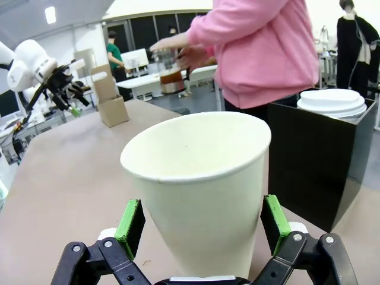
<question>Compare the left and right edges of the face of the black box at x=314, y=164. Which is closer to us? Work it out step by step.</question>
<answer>Normal (right, down, forward): [-0.84, 0.35, -0.42]
Result: right</answer>
